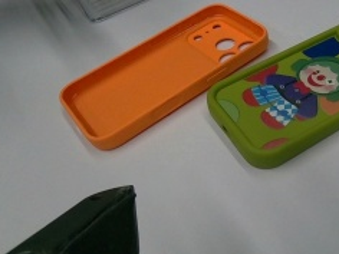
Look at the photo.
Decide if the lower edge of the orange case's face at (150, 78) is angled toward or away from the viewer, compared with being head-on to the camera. toward the viewer
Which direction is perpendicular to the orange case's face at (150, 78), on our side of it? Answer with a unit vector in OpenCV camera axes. x=-0.32, y=-0.64, z=-0.70
